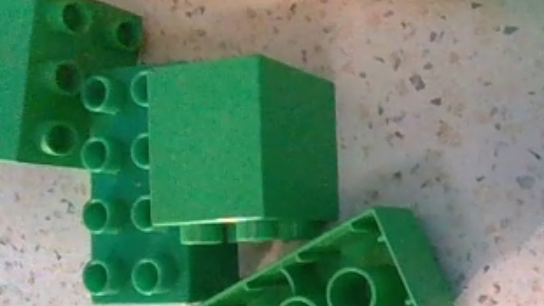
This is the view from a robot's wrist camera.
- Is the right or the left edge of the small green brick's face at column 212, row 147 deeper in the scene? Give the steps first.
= Normal (right, down, forward): x=-0.58, y=-0.12, z=-0.81
Result: The left edge.
